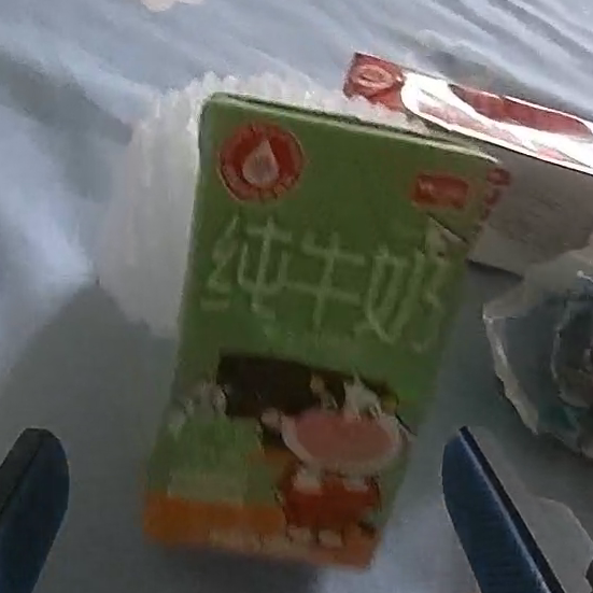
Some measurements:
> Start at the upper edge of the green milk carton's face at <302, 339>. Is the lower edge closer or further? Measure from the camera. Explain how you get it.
Normal (right, down, forward): [0.04, 0.33, -0.94]
Result: further
